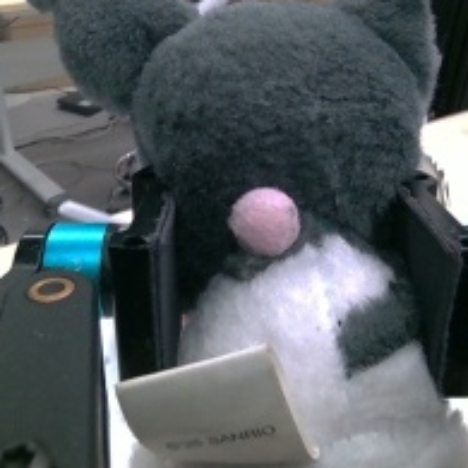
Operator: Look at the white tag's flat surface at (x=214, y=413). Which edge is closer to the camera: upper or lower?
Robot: The upper edge
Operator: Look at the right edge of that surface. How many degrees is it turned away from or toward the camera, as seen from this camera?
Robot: 5° toward the camera
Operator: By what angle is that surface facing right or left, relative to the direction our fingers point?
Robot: 3° left
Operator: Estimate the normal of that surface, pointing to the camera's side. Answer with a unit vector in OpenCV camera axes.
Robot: (-0.04, 0.32, -0.95)
